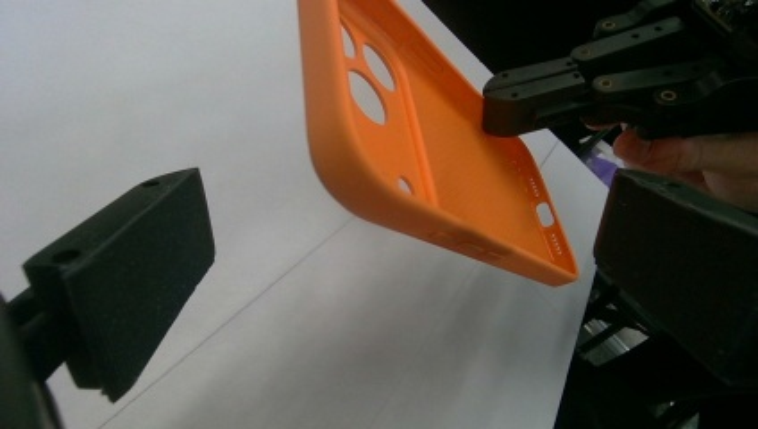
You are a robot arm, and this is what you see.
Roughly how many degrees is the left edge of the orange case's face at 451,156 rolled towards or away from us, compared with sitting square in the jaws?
49° towards us

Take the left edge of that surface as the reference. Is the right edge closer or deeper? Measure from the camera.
Deeper

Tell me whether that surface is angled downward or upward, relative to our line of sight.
Upward

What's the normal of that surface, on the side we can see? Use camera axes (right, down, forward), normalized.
x=0.75, y=-0.35, z=-0.56

